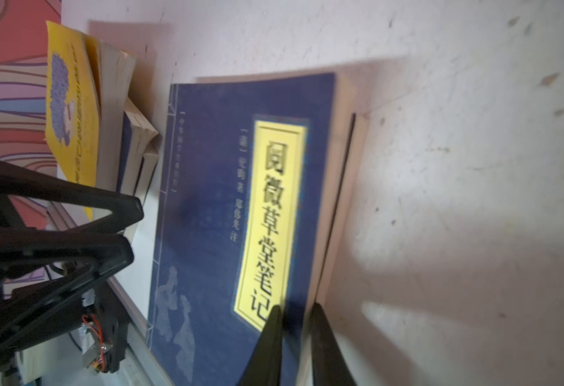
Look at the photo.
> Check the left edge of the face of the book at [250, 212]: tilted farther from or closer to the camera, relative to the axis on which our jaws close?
Farther from the camera
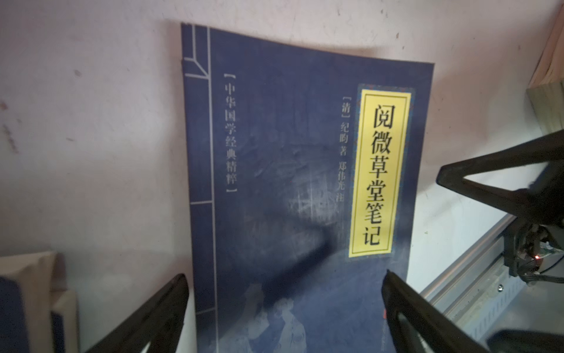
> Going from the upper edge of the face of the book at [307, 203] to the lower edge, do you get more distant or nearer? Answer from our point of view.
More distant
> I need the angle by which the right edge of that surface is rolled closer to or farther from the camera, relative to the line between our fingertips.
18 degrees farther from the camera
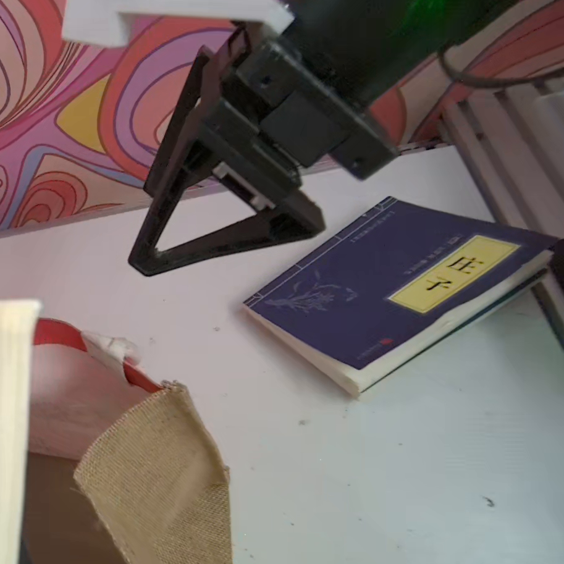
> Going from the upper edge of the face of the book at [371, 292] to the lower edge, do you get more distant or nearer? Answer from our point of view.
Nearer
